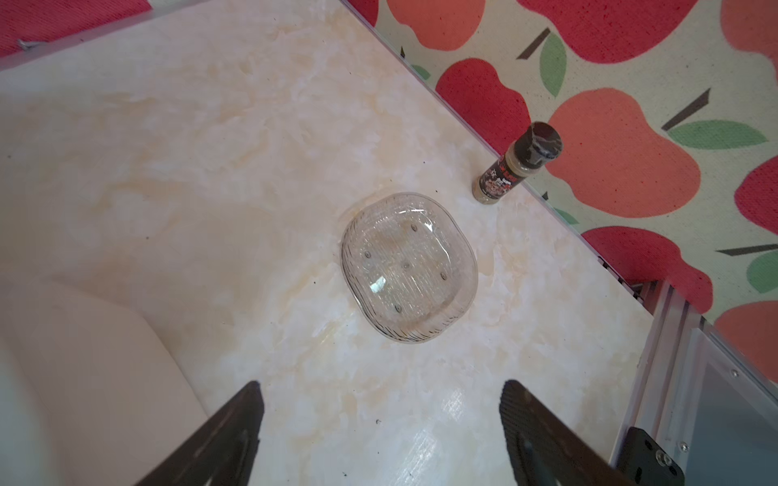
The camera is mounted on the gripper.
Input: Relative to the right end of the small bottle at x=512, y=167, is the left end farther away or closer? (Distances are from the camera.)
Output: Farther away
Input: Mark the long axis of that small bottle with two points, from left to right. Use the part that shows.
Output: x=475, y=198 and x=555, y=130
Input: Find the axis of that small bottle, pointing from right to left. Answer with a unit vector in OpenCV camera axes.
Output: [-0.30, 0.33, 0.89]
